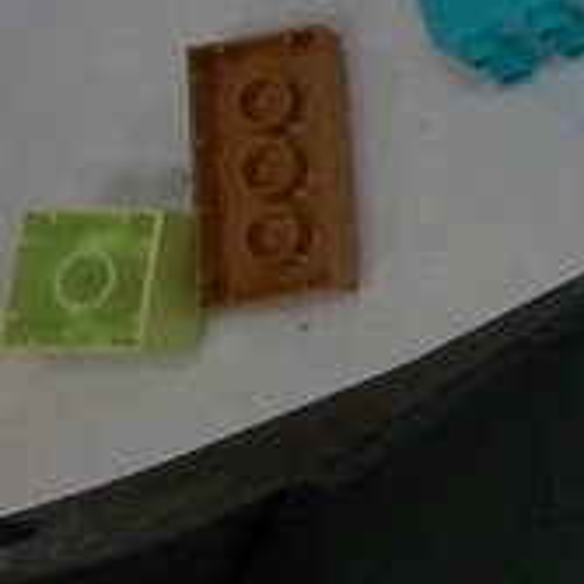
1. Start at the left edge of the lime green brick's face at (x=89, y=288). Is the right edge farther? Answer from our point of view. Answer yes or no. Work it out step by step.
Normal (right, down, forward): (-0.49, -0.10, -0.86)
Result: no
